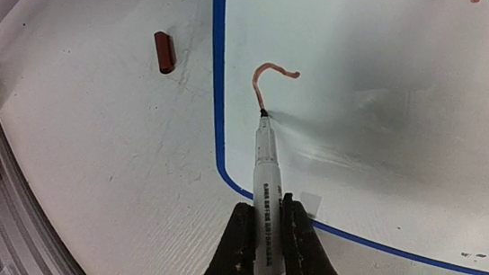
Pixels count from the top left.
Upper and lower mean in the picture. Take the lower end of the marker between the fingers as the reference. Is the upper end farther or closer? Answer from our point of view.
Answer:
Farther
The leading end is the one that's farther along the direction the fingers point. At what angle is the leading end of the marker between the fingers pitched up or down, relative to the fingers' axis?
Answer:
1° down
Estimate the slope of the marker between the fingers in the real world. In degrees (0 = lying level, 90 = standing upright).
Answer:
34°
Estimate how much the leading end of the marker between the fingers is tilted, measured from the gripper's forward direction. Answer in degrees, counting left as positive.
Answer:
1
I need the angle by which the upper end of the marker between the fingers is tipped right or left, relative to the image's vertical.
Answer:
2° left
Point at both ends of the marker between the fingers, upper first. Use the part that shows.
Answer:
(264, 110) and (270, 274)
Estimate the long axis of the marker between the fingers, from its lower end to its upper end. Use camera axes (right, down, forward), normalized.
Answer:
(0.03, -0.64, 0.77)
